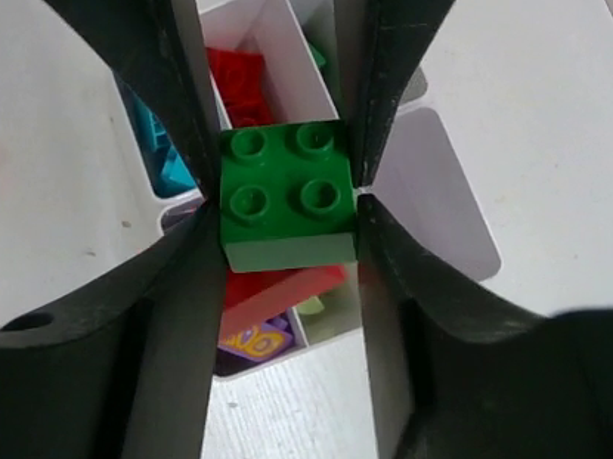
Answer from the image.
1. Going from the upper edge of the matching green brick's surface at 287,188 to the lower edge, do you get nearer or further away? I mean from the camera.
nearer
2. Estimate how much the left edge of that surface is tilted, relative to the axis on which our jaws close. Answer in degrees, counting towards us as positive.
-3
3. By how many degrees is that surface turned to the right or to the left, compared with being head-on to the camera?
to the left by 6°
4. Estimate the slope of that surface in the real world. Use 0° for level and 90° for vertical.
24°
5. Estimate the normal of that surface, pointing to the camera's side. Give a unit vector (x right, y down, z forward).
x=-0.07, y=-0.34, z=-0.94
